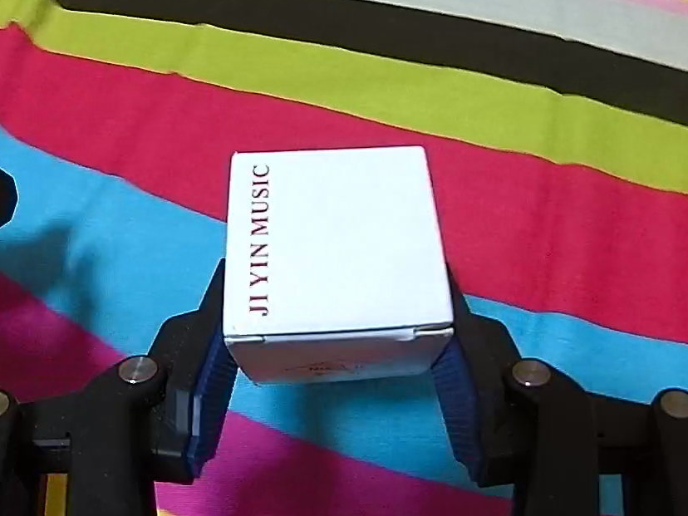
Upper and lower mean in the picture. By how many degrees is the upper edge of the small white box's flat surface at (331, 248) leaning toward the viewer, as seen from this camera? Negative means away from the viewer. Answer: -24
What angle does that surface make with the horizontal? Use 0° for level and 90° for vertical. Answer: 7 deg
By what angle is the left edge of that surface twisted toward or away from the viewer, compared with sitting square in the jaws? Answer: 1 deg away from the viewer
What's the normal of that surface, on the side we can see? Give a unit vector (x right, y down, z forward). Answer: (0.01, -0.39, -0.92)
